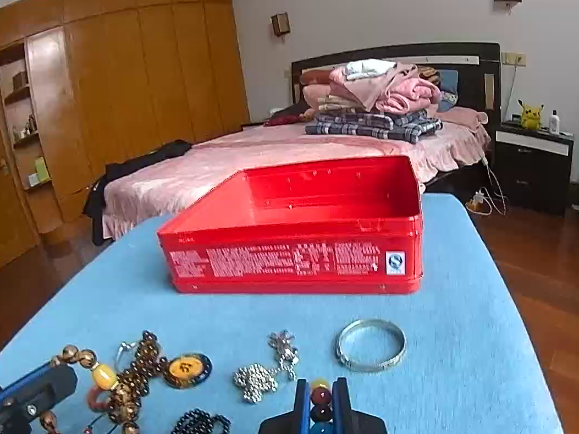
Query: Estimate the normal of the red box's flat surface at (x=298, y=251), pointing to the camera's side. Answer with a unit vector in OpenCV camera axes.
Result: x=-0.27, y=0.37, z=-0.89
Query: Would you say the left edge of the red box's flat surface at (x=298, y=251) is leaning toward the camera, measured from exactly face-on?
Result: nope
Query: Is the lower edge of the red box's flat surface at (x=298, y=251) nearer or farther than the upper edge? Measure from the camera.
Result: farther
